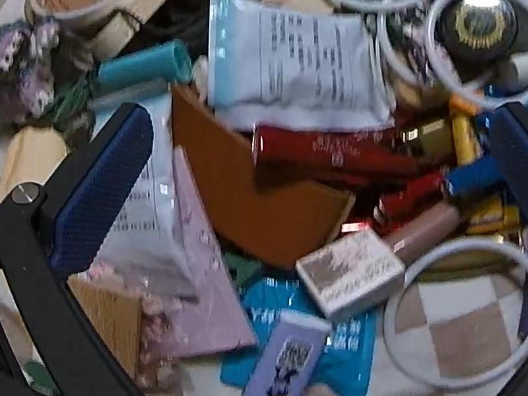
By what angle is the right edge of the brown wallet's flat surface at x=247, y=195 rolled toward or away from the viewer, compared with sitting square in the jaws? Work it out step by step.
Normal (right, down, forward): x=-0.08, y=0.21, z=-0.97
Line between the fingertips: x=0.99, y=0.03, z=-0.11
Result: 2° away from the viewer
